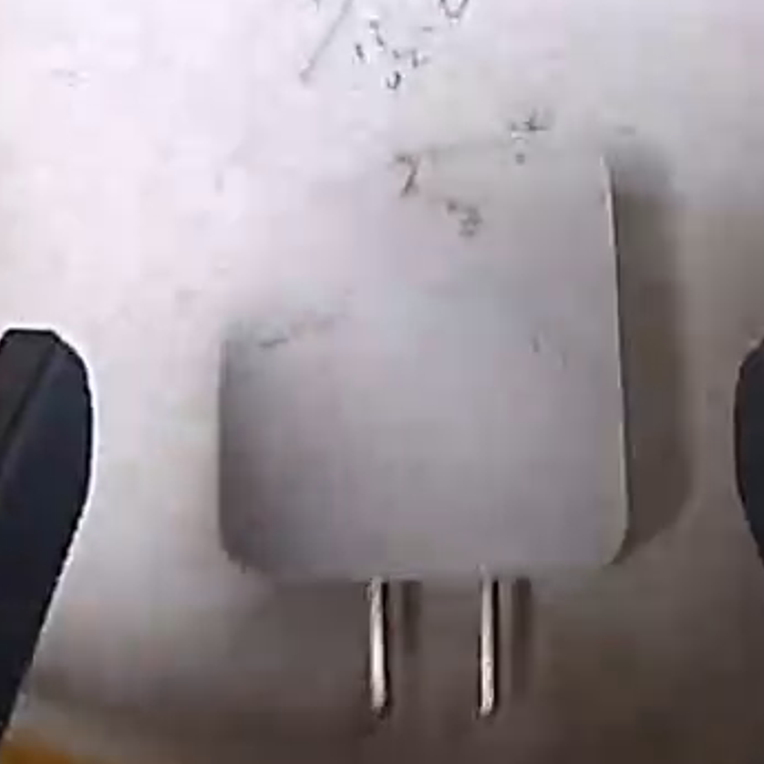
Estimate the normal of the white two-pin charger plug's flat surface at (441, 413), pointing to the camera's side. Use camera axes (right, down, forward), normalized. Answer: [-0.13, -0.09, -0.99]
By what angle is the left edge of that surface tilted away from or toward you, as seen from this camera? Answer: away from me by 5 degrees
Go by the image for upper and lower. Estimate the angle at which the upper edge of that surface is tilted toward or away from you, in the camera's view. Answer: away from me by 4 degrees
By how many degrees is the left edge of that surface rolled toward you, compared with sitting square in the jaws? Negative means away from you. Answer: -6
